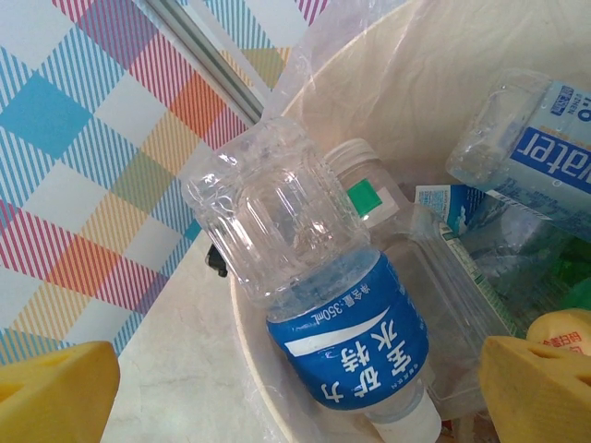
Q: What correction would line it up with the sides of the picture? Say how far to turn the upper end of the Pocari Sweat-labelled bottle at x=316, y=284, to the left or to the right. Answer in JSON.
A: {"turn": "right", "degrees": 36}
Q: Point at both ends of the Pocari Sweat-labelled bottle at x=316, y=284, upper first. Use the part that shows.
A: x=217, y=149 and x=432, y=442
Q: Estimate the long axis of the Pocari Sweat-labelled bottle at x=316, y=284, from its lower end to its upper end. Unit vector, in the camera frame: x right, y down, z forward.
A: [-0.59, -0.79, 0.18]
